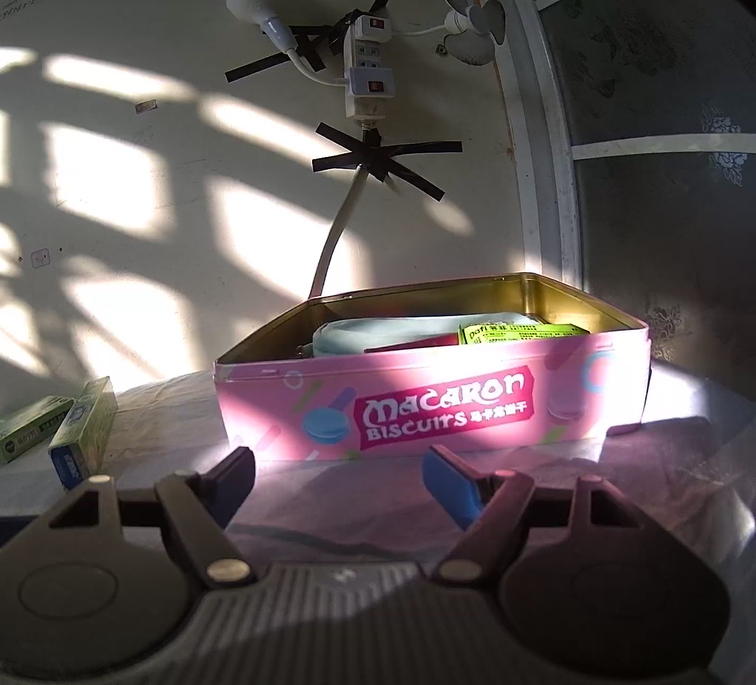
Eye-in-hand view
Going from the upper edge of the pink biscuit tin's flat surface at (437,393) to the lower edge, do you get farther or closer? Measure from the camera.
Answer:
farther
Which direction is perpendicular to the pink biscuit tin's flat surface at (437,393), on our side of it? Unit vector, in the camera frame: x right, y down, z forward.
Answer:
x=-0.09, y=0.29, z=-0.95
